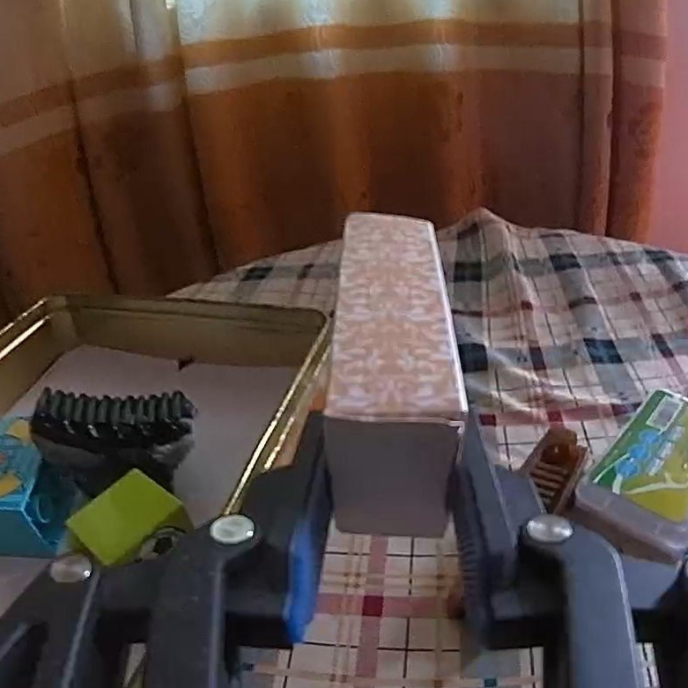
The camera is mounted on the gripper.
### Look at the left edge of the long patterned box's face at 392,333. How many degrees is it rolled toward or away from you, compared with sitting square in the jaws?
1° toward

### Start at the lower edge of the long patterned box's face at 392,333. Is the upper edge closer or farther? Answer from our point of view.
farther

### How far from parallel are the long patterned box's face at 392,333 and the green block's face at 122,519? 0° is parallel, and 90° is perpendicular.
7°

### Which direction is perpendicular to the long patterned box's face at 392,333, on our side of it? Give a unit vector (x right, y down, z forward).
x=-0.03, y=-0.77, z=-0.64

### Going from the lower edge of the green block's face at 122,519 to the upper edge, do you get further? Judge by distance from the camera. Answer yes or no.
yes

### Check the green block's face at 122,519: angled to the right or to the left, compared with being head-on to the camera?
left

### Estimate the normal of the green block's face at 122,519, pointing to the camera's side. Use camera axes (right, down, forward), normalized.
x=-0.09, y=-0.83, z=-0.55

